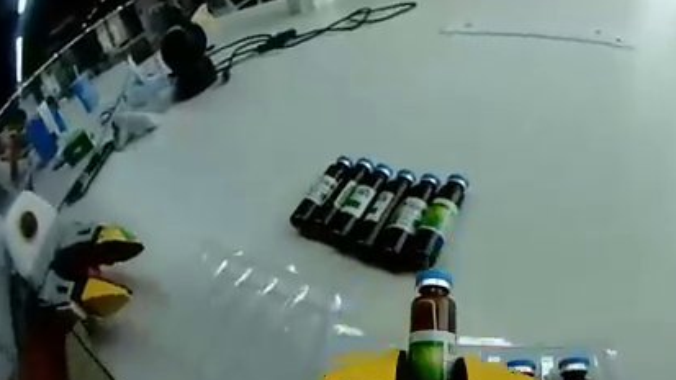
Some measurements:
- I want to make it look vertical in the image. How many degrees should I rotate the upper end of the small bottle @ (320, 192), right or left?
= turn it left by 39°
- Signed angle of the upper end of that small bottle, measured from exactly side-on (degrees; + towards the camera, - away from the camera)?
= -25
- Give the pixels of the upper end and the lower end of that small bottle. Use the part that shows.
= (347, 158) and (293, 226)
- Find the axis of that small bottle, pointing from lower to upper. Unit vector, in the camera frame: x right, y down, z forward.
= x=0.56, y=-0.70, z=0.45
